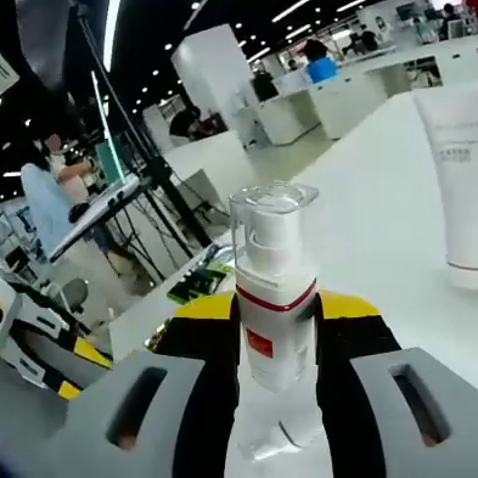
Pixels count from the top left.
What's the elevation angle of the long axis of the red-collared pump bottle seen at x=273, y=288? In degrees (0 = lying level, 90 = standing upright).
69°

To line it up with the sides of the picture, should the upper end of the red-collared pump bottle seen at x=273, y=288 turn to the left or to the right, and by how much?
turn it 6° to the right

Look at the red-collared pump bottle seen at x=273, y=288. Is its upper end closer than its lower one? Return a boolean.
true

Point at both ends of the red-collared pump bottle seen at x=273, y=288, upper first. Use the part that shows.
x=262, y=184 and x=285, y=390

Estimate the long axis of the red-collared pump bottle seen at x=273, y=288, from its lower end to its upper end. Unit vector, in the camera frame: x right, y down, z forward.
x=-0.13, y=-0.88, z=-0.46

